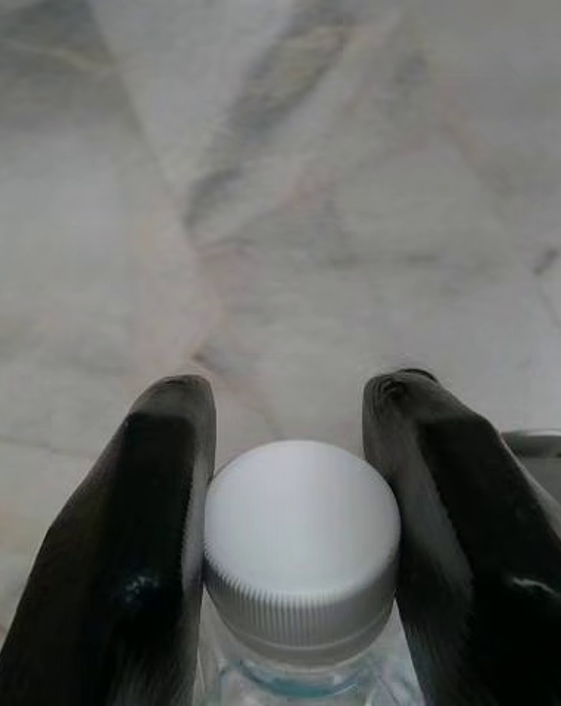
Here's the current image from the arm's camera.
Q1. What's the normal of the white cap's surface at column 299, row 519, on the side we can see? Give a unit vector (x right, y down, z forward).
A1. x=-0.03, y=-0.83, z=-0.56

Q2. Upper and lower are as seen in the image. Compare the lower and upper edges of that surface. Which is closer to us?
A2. The lower edge

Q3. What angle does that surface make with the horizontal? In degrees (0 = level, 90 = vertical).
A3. 51°

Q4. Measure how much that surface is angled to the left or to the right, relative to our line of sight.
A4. 0°

